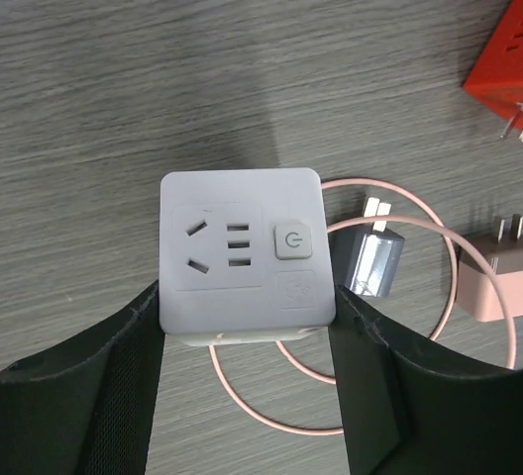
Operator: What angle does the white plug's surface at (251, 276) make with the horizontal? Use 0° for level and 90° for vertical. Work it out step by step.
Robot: Normal (right, down, forward): (0.05, -0.28, -0.96)
Up: (0.18, 0.30, -0.93)
Result: 35 degrees
